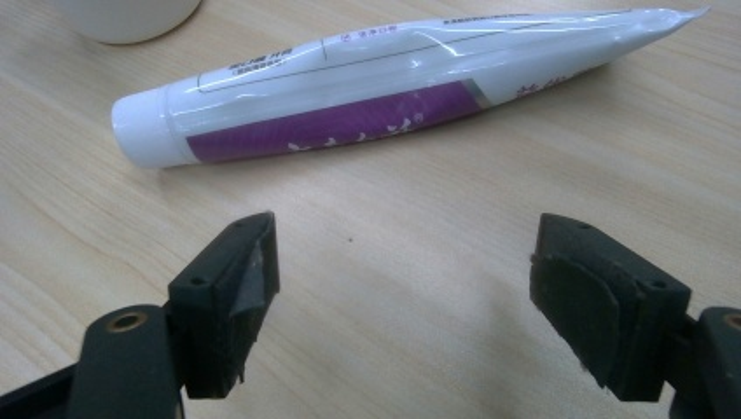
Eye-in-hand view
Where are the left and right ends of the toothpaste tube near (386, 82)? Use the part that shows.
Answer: (118, 143) and (703, 11)
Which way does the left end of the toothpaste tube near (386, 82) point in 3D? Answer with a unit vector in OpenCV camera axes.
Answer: [-0.98, 0.22, 0.00]
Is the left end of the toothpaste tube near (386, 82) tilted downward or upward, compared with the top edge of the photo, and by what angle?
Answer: Downward by 13°.
